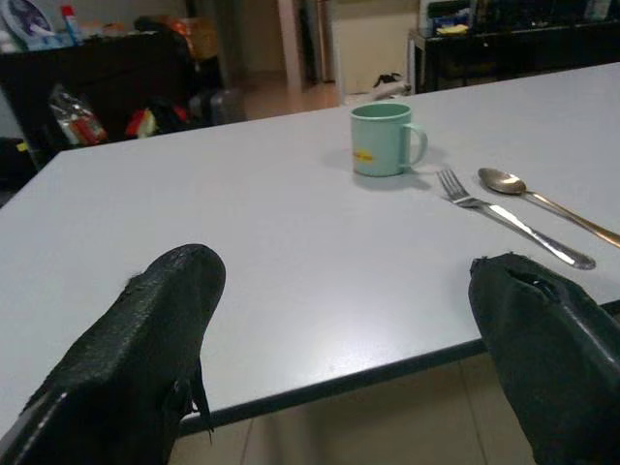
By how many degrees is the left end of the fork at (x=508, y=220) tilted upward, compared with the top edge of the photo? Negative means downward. 29
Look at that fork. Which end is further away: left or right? left
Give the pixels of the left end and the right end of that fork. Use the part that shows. (x=433, y=180) and (x=594, y=267)
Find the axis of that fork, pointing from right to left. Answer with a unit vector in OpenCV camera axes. (-0.44, -0.47, 0.77)
